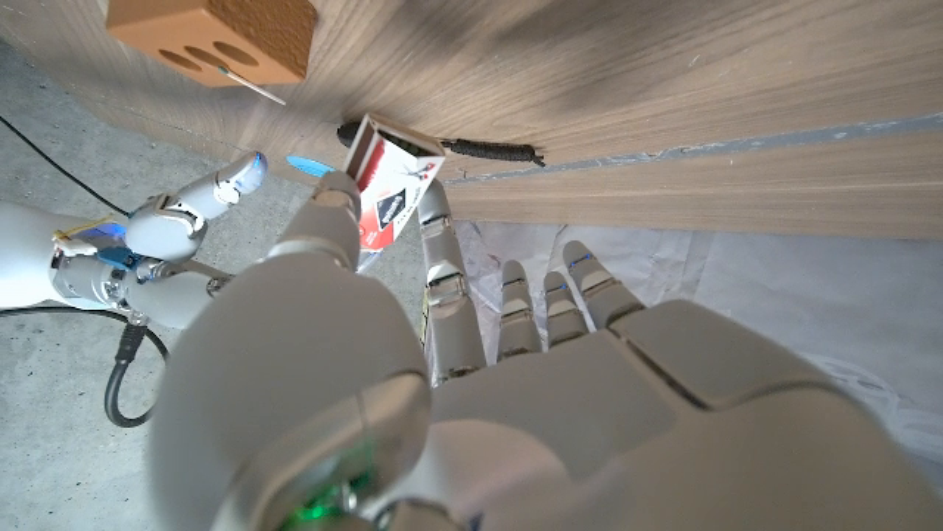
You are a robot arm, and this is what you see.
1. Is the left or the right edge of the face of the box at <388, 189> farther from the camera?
The right edge
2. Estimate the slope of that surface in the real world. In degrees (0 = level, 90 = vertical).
43 degrees
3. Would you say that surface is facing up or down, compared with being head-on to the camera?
Down
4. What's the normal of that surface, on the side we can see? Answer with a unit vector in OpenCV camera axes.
(0.36, 0.81, -0.46)
